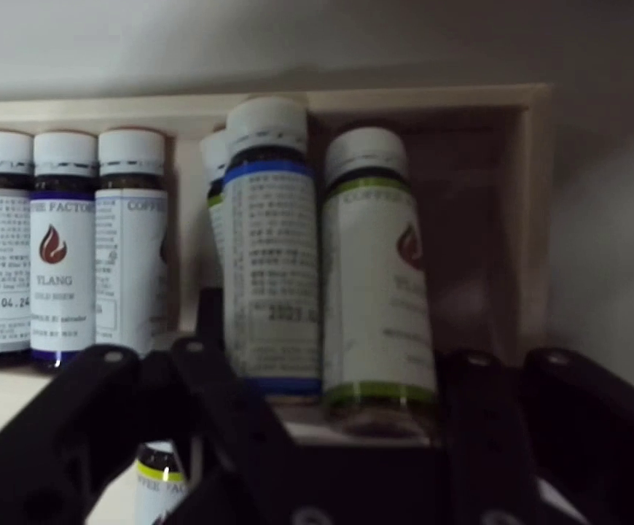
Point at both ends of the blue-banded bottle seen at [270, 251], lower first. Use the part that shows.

[269, 404] and [271, 96]

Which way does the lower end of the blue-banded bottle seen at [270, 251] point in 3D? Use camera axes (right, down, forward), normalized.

(0.01, 0.99, -0.16)

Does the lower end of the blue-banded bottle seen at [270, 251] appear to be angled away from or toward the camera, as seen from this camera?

Toward

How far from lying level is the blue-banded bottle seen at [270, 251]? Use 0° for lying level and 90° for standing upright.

10 degrees

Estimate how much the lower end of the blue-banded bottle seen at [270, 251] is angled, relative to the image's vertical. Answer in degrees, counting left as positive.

0

